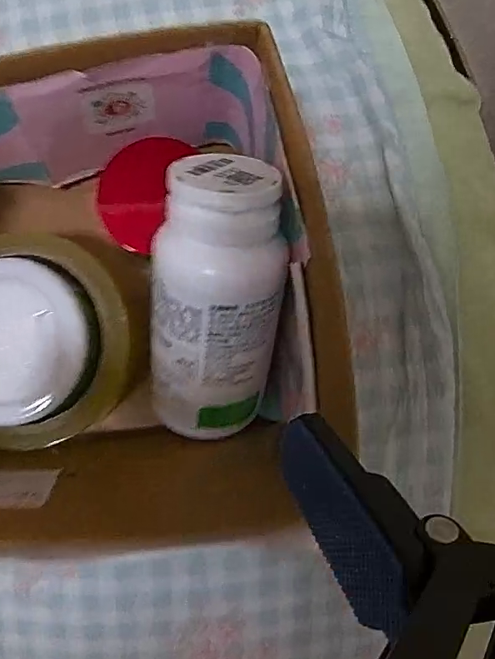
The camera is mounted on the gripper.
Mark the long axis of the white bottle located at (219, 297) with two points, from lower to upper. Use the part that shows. (203, 440) and (226, 153)
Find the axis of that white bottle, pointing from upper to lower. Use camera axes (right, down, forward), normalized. [-0.11, 0.87, 0.48]
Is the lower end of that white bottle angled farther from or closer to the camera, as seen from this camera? Farther.
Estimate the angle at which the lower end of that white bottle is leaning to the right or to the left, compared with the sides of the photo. 5 deg left.
